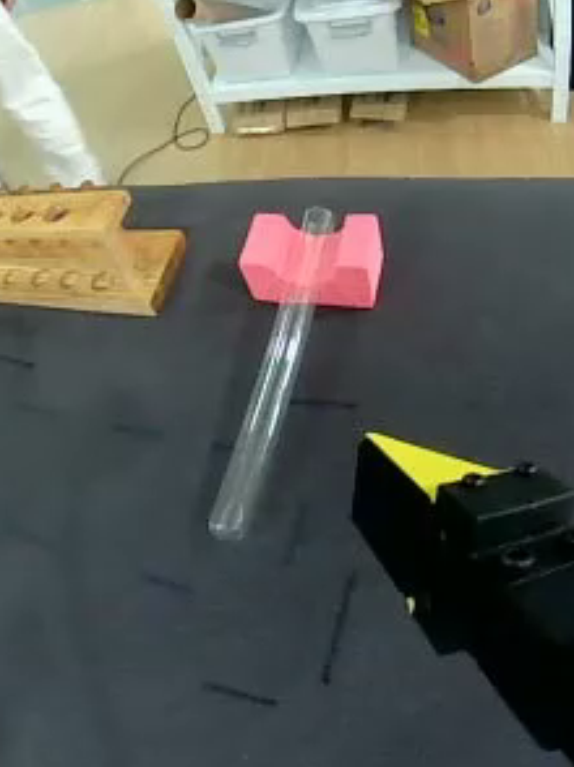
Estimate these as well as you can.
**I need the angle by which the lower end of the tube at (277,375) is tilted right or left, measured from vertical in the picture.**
17° left.

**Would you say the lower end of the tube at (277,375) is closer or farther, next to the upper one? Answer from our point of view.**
Closer.

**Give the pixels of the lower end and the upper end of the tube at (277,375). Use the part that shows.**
(222,539) and (323,208)

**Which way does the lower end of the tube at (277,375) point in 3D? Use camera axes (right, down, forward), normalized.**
(-0.27, 0.92, -0.27)

